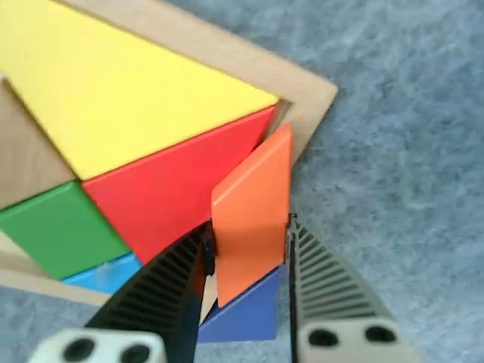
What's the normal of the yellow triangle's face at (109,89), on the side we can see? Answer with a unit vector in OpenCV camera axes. x=0.03, y=0.50, z=-0.86
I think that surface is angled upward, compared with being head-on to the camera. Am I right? No.
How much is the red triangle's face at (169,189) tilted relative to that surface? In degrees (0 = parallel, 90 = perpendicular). 3 degrees.
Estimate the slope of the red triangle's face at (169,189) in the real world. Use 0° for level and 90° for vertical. 3 degrees.
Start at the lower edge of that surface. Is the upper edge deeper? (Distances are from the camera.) No.
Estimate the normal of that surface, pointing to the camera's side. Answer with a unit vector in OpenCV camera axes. x=0.05, y=0.54, z=-0.84
